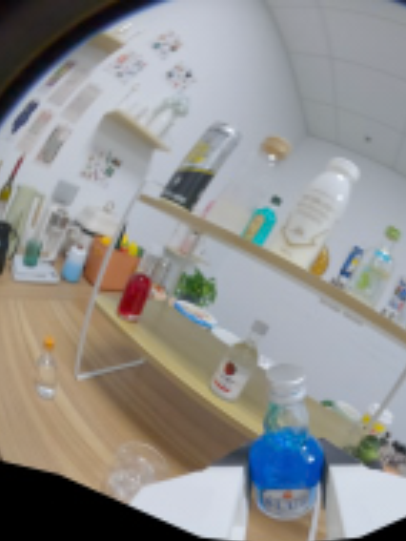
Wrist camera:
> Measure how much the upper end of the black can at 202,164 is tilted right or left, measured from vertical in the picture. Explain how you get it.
Ends: upper 230,127; lower 176,203
Result: 35 degrees right
